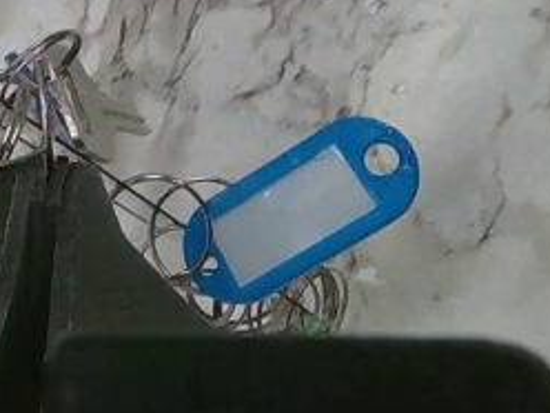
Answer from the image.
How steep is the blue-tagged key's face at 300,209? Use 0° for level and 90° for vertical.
5 degrees

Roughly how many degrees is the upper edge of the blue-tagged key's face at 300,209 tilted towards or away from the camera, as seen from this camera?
away from the camera by 8 degrees

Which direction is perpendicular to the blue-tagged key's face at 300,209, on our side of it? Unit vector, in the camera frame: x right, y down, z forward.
(-0.11, -0.15, -0.98)

